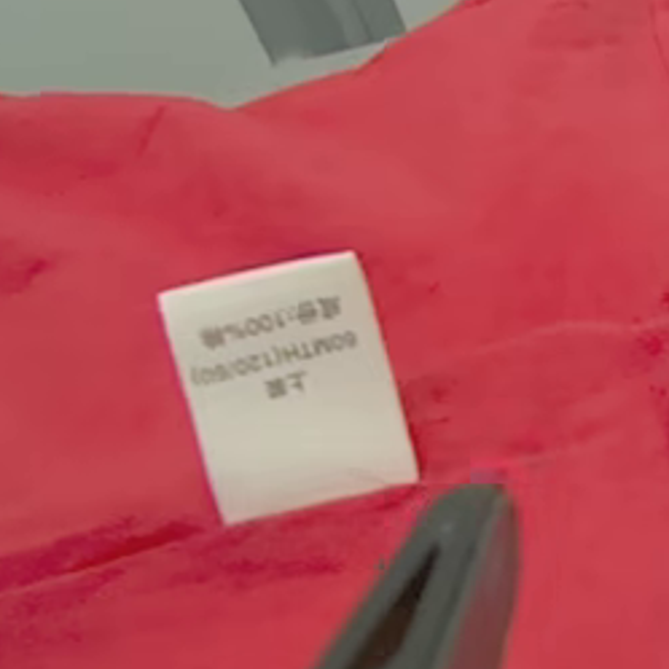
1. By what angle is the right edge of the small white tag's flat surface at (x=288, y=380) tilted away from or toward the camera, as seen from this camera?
toward by 14 degrees
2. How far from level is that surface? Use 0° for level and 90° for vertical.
58 degrees
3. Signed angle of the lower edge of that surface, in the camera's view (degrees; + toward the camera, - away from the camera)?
-7
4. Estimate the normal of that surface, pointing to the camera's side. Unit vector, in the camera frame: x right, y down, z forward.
x=-0.22, y=0.09, z=-0.97
